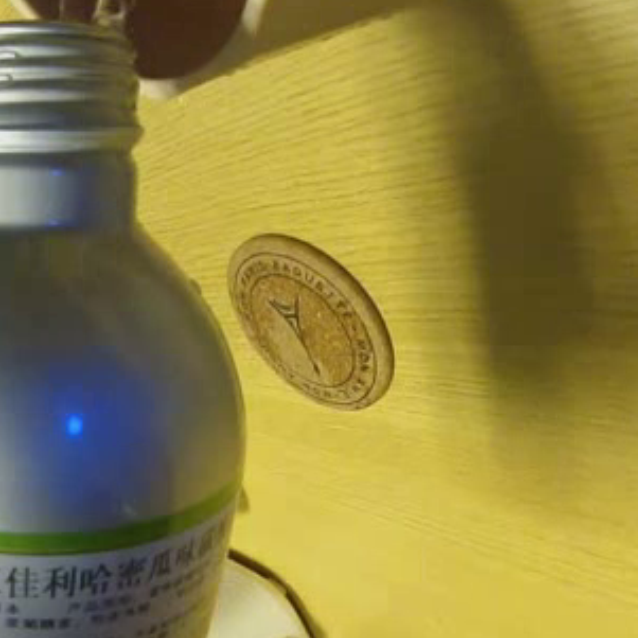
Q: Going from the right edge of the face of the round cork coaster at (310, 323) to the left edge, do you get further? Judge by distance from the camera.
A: yes
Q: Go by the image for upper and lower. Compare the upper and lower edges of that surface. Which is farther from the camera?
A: lower
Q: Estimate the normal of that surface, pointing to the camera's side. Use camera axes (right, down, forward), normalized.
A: x=-0.63, y=0.51, z=-0.59
